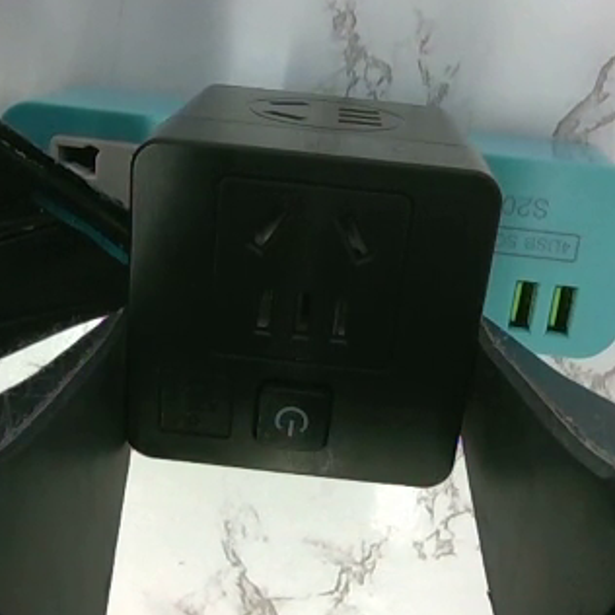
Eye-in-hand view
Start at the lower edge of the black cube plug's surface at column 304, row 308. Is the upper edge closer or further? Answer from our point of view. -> Closer.
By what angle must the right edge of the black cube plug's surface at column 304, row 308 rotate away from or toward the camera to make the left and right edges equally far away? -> Turn it 3° away from the camera.
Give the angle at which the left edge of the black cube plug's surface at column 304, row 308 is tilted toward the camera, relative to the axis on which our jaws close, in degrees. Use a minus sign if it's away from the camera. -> -3
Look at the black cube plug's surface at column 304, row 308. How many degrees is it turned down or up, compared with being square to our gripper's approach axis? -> 35° up.
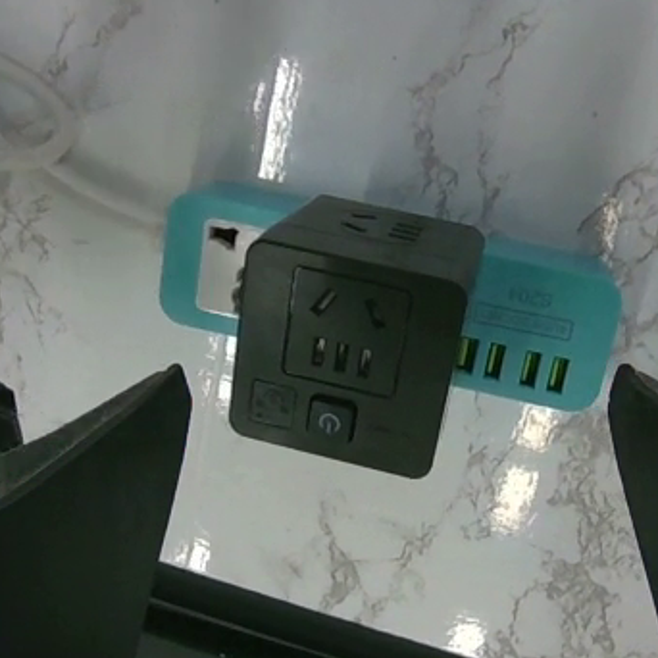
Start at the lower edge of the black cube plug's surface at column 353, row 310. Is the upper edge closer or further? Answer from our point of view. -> Closer.
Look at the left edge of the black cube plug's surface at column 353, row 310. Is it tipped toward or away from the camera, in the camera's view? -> Away.
